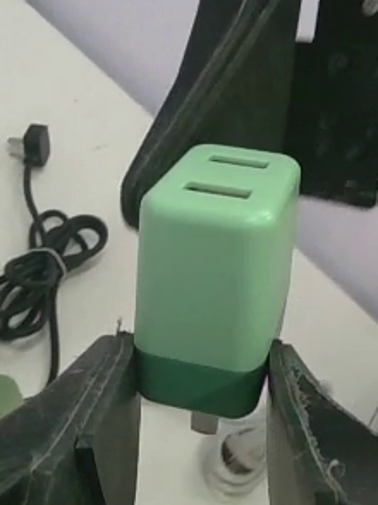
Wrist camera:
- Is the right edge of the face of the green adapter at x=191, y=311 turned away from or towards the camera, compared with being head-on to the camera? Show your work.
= Normal (right, down, forward): (-0.26, 0.36, -0.90)
Result: Towards the camera.
